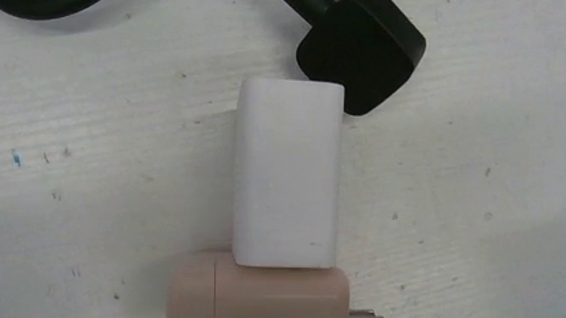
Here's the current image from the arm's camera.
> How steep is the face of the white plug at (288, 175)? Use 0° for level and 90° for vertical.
4 deg.
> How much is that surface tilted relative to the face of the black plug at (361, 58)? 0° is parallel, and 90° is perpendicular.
49 deg.
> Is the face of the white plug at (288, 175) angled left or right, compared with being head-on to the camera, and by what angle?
Right by 7 deg.
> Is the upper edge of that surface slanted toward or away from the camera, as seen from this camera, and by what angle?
Away by 1 deg.
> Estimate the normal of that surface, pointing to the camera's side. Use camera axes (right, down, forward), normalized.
[0.10, -0.06, -0.99]
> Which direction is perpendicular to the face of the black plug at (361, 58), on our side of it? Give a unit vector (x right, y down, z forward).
[-0.40, 0.54, -0.74]
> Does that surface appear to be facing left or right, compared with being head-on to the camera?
Left.
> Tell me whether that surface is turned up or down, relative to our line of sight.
Down.
